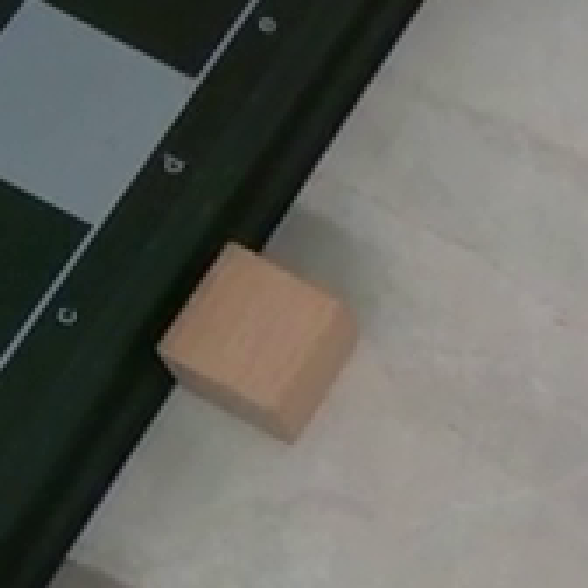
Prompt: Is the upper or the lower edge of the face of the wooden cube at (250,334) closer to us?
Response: lower

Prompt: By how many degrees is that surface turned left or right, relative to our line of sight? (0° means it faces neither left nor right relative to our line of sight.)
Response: left by 8°

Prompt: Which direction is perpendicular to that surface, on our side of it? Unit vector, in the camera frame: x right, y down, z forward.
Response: [-0.11, -0.28, -0.95]

